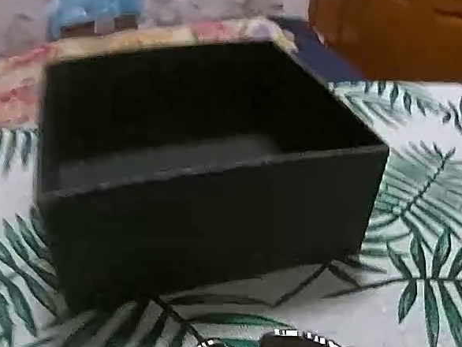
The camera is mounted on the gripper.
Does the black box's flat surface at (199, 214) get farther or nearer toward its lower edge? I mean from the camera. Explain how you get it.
Normal (right, down, forward): (0.30, 0.57, -0.77)
Result: farther
